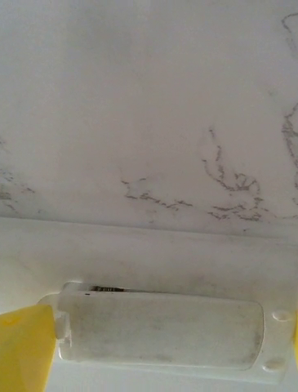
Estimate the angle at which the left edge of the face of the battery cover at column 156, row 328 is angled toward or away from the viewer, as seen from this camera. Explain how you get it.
Normal (right, down, forward): x=-0.09, y=0.15, z=-0.98
Result: Away by 5 degrees.
